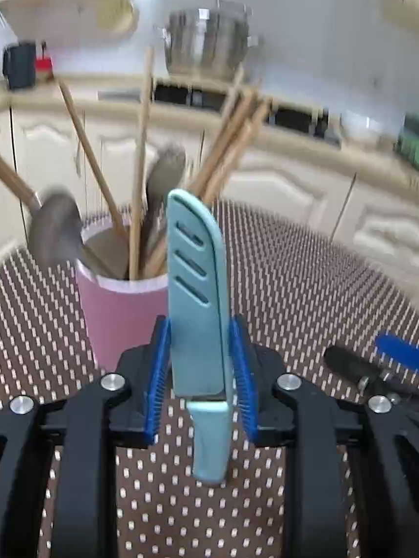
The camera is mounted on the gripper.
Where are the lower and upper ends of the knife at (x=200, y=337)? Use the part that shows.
(x=215, y=484) and (x=187, y=188)
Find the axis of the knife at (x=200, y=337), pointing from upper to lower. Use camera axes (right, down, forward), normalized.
[0.08, 0.96, 0.27]
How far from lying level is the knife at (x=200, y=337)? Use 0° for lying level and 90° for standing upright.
61°.
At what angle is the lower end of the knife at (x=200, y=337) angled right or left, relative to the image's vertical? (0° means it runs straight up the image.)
Right by 5°.
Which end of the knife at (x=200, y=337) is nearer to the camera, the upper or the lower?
Upper.
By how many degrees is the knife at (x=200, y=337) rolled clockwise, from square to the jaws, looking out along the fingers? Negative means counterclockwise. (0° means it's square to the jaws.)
-5
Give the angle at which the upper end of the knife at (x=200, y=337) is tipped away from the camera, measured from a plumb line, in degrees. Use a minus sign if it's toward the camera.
23
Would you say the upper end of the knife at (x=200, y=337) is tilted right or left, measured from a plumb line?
Left.
